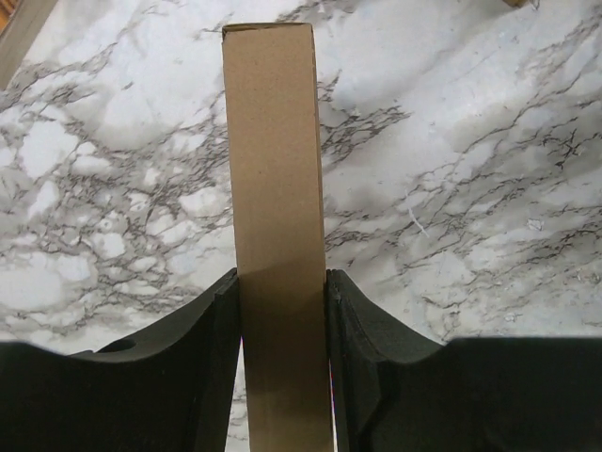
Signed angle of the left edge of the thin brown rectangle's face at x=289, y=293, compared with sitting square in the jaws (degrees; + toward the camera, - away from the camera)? 0
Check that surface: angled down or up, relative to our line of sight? Down
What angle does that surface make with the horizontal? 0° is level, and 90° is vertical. 10°
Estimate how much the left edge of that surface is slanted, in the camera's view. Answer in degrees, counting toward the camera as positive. -2
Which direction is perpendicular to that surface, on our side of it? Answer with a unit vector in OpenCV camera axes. x=0.00, y=0.10, z=-0.99
